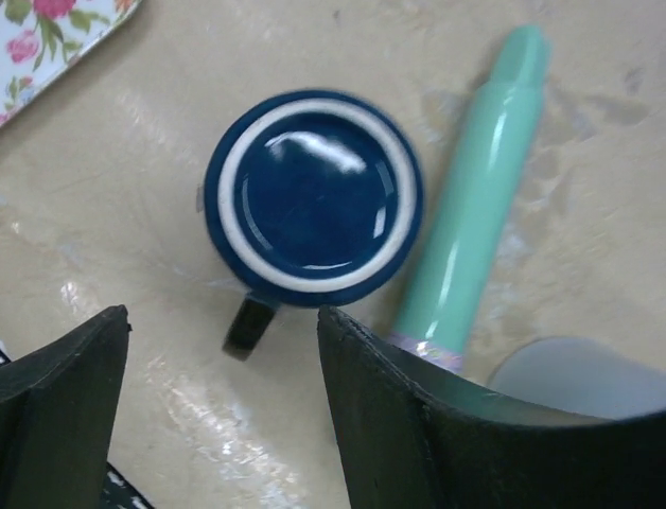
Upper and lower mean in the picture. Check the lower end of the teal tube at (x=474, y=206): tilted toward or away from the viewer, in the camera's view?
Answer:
Toward
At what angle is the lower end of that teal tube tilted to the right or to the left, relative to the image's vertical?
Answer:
18 degrees left
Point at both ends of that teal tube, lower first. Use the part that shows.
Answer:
(x=422, y=360) and (x=533, y=26)
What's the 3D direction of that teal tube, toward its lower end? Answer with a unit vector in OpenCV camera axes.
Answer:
[-0.32, 0.94, -0.15]
